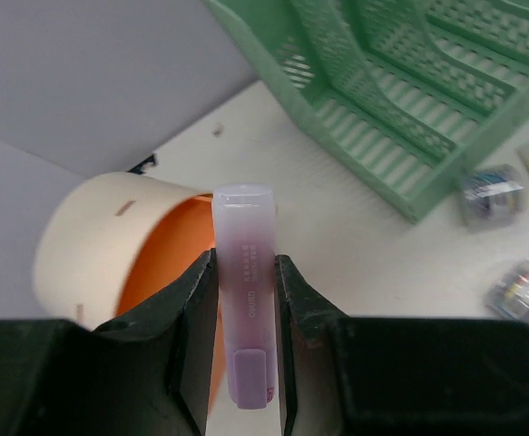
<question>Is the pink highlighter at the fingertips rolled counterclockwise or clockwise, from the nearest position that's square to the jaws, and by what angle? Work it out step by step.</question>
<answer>Ends: upper x=241, y=185; lower x=253, y=409
Axis, lower to upper (right, down, forward): [-0.03, -0.94, -0.35]
Fingers: [0.00, -0.77, 0.64]
Result: CCW by 2 degrees</answer>
